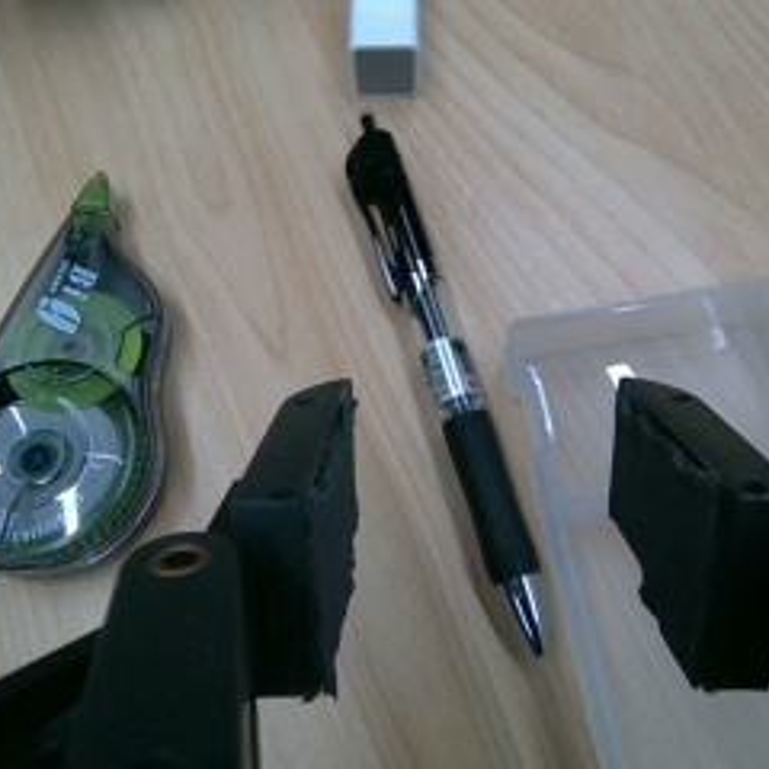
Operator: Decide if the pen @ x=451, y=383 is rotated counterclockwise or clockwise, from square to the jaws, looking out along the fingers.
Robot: Counterclockwise.
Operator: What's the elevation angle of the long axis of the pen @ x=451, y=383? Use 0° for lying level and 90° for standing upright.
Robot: 2 degrees.
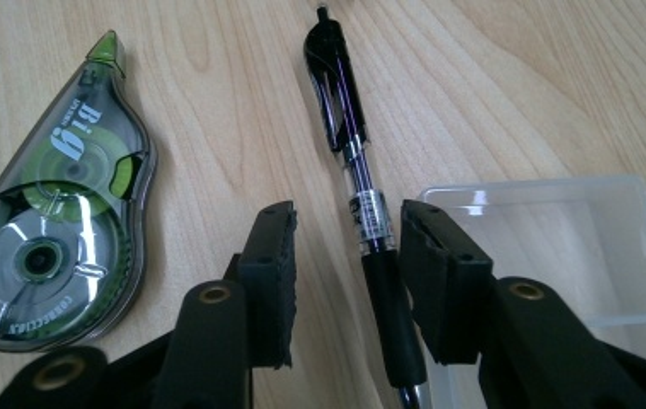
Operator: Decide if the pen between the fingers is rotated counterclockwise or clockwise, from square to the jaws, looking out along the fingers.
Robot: Counterclockwise.
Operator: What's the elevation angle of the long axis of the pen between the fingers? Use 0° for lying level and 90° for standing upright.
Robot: 1 degree.
